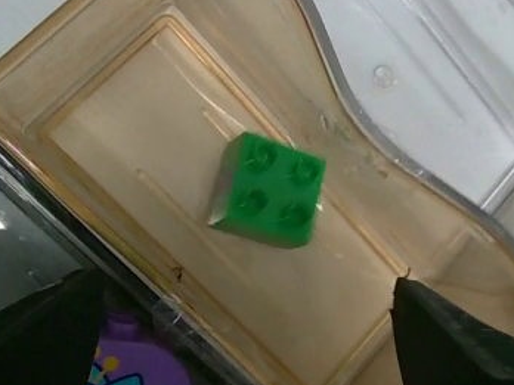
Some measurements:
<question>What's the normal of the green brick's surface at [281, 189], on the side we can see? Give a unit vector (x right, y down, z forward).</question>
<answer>(0.24, -0.06, -0.97)</answer>
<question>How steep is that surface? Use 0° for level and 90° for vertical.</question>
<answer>3°</answer>
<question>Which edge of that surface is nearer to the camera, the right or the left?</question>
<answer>the left edge</answer>
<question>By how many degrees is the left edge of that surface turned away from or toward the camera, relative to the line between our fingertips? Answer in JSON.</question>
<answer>{"direction": "toward", "degrees": 15}</answer>
